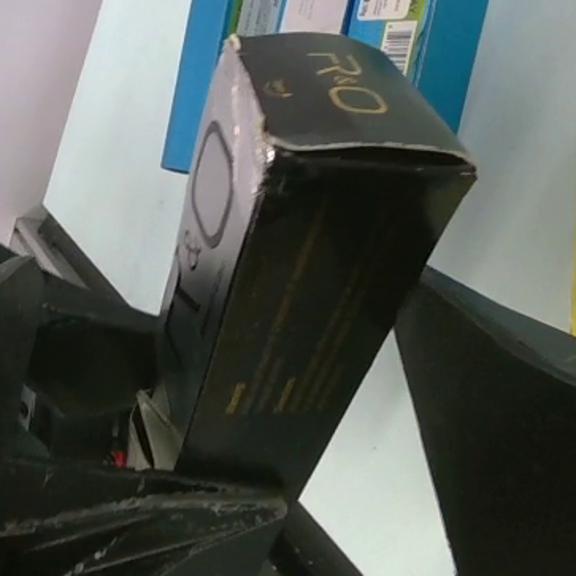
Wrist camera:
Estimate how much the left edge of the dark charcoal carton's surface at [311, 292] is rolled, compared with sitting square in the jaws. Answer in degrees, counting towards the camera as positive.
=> 6
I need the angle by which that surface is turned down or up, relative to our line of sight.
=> Down by 49 degrees
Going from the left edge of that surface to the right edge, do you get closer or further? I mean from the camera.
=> Further
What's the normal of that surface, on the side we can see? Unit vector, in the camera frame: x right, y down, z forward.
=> [0.17, 0.73, -0.66]
